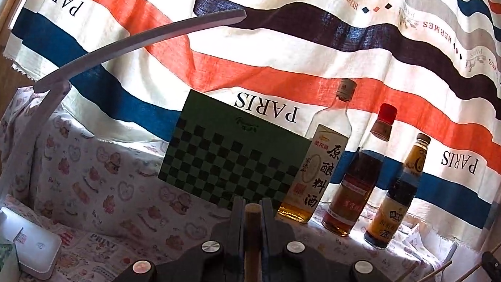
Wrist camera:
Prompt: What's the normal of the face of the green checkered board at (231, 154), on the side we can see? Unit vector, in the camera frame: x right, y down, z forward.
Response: (0.01, 0.13, -0.99)

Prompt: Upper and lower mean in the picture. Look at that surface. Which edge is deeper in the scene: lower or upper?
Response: Lower

